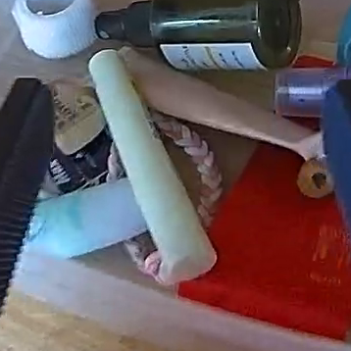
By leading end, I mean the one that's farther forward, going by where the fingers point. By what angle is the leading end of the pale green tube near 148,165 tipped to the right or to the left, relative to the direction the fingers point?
To the left by 21°
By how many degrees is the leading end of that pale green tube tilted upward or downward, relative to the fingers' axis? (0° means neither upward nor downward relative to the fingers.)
Upward by 14°
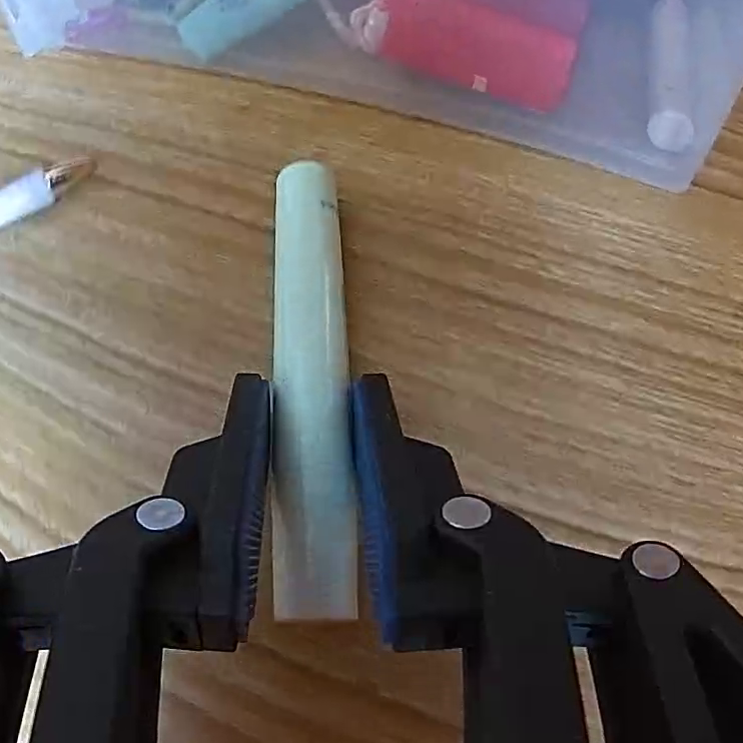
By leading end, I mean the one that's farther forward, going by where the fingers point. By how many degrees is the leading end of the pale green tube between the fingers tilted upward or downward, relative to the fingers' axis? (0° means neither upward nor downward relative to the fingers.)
Upward by 39°
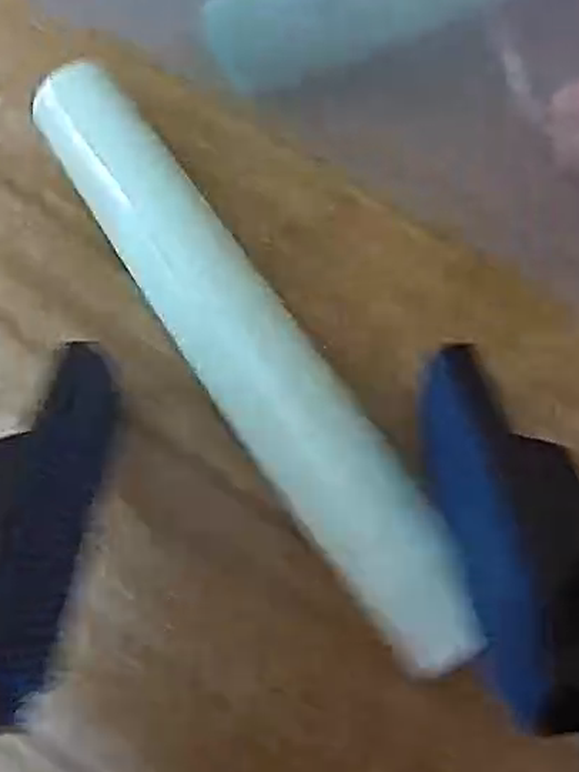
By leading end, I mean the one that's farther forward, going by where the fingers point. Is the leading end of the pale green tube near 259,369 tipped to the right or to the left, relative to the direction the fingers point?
To the left
